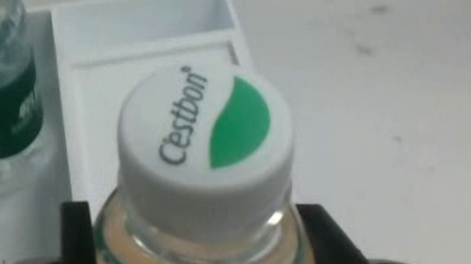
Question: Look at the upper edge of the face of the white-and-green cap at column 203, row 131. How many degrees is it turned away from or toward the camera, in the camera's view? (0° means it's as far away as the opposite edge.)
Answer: 39 deg away

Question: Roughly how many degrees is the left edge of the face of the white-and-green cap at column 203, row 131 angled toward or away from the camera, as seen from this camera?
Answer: 4 deg toward

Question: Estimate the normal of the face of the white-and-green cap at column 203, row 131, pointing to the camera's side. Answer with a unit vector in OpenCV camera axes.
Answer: [0.09, -0.62, -0.78]

